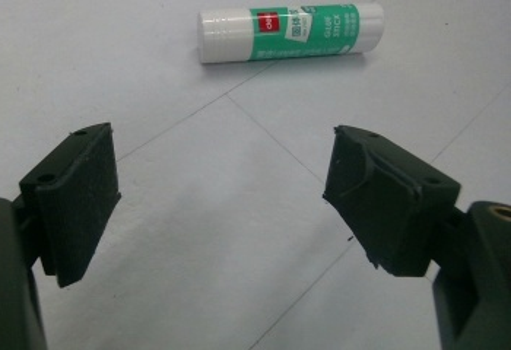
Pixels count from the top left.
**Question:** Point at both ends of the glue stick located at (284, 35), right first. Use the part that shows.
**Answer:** (382, 31) and (198, 39)

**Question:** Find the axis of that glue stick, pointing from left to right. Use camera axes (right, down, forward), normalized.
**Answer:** [0.97, -0.07, 0.22]

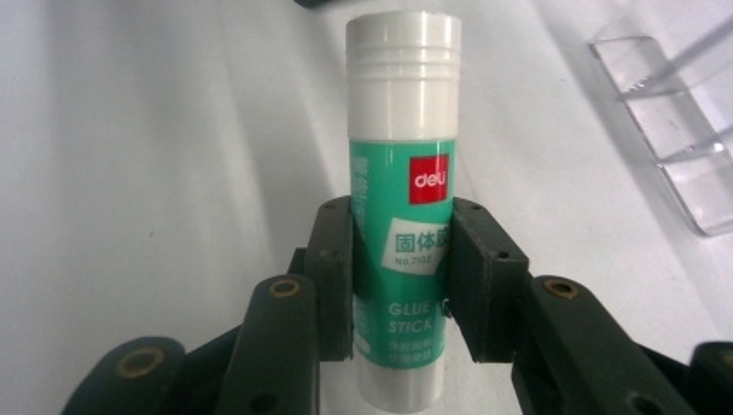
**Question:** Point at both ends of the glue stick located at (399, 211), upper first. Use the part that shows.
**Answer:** (400, 12) and (397, 412)

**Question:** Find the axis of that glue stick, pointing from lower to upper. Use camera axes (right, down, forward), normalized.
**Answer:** [-0.01, -0.98, -0.20]

